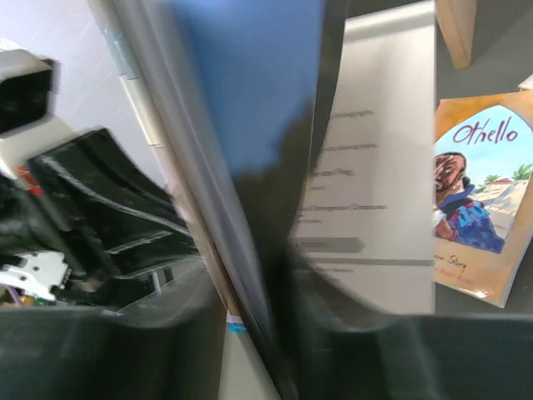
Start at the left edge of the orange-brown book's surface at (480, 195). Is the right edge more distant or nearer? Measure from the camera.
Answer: Nearer
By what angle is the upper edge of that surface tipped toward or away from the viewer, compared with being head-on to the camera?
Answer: Away from the viewer by 28 deg
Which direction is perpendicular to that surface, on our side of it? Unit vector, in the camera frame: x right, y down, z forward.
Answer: [-0.72, -0.44, -0.54]
